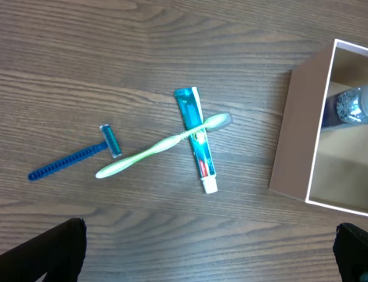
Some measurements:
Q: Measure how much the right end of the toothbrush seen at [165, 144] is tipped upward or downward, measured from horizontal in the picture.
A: 25 degrees upward
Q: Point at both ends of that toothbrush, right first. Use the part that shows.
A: [230, 114] and [96, 176]
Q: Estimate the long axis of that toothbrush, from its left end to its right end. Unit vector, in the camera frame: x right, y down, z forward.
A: x=0.90, y=-0.43, z=0.01
